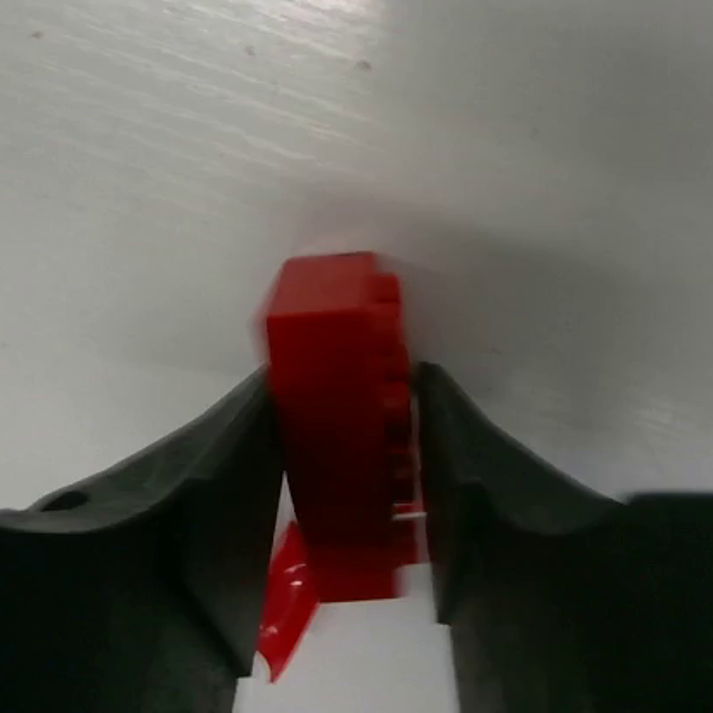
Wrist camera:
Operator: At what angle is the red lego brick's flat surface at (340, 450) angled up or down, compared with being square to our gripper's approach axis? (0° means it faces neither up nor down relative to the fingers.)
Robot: 25° up
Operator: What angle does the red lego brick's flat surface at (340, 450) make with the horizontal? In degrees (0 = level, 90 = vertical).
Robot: 5°
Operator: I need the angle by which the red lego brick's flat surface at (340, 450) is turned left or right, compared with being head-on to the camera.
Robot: 6° left
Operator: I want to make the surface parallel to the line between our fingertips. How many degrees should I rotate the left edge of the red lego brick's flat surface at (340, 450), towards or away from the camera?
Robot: turn it 2° towards the camera
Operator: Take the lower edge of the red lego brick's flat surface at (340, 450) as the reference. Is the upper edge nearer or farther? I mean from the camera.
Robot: nearer
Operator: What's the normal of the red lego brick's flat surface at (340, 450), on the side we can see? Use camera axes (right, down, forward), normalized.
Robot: x=-0.07, y=0.51, z=-0.86
